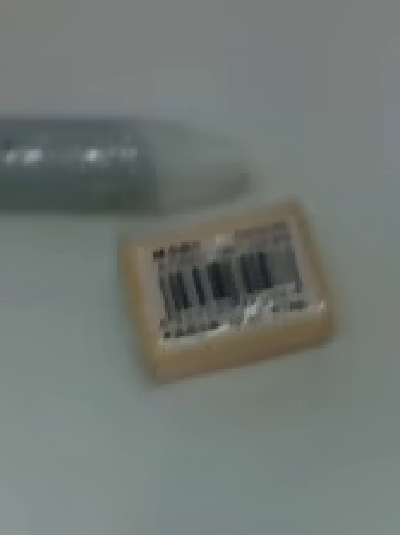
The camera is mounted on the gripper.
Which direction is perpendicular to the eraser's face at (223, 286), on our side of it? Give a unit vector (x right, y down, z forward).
(-0.01, -0.35, -0.94)
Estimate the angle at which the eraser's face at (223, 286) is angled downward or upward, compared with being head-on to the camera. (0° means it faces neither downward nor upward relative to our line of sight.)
upward by 20 degrees
